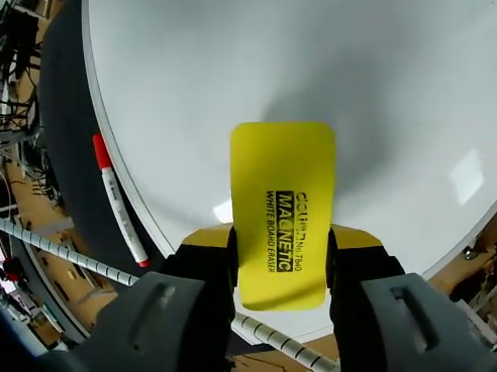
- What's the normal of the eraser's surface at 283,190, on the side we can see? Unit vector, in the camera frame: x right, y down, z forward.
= x=-0.13, y=0.26, z=-0.96
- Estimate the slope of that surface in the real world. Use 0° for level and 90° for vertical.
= 4 degrees.
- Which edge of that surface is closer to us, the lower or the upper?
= Upper.
